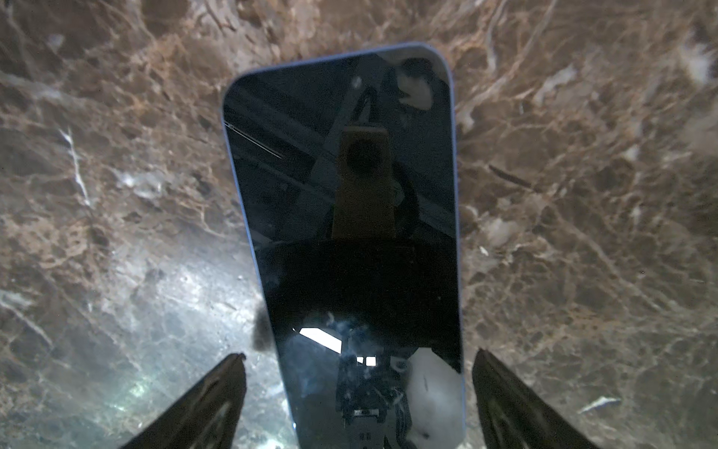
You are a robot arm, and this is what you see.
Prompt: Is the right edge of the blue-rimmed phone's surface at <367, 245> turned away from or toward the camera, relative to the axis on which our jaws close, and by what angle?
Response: toward by 1°

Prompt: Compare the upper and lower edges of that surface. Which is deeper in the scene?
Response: lower

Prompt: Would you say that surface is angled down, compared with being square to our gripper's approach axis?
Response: no

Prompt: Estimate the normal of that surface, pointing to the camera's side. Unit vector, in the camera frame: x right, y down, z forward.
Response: x=0.00, y=0.23, z=-0.97

